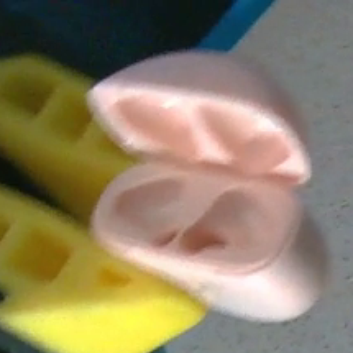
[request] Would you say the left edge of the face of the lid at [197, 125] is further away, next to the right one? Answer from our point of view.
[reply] yes
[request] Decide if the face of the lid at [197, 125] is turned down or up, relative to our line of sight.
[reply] down
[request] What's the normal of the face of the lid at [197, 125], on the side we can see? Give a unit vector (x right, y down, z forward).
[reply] (-0.54, 0.70, -0.46)
